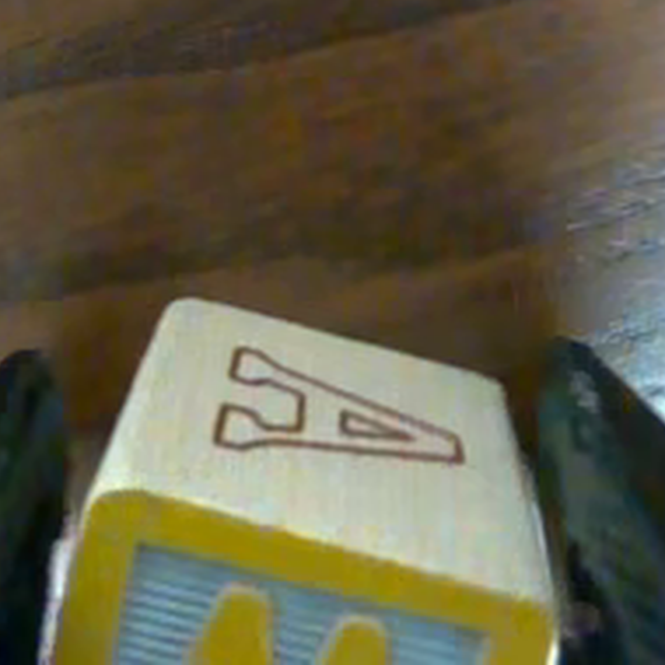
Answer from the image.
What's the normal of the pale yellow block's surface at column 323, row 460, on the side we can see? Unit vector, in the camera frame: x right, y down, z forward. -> x=0.25, y=-0.85, z=-0.47
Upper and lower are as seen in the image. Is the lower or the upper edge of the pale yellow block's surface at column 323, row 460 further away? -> upper
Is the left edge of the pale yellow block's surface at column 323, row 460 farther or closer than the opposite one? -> closer
